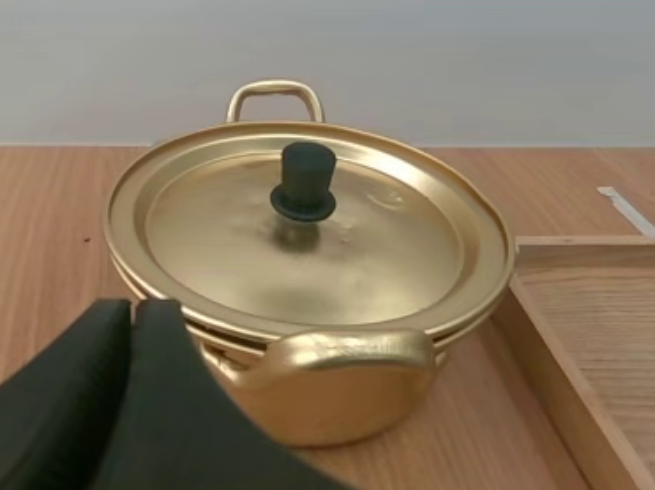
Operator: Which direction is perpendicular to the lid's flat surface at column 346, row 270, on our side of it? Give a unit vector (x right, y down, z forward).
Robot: (0.14, -0.82, -0.56)
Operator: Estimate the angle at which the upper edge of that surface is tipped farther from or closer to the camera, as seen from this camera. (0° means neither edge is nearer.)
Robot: 54° farther.
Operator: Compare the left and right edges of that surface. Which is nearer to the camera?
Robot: Left.
